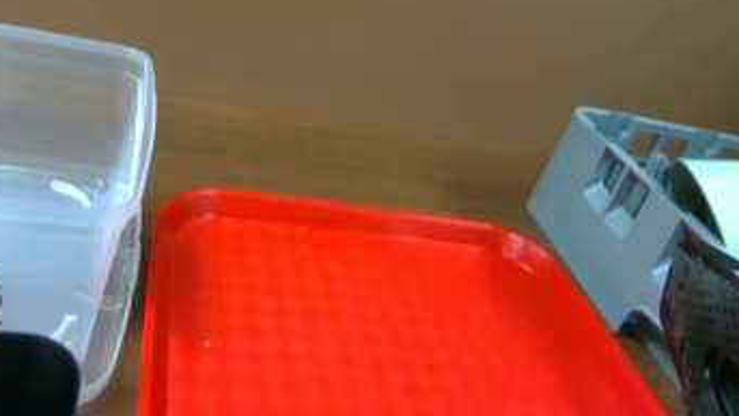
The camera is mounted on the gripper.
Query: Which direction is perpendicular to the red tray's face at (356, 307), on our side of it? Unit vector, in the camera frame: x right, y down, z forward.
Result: x=0.29, y=-0.81, z=-0.51
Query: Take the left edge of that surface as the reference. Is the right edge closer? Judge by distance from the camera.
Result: No
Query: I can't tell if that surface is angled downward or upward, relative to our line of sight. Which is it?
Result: Up
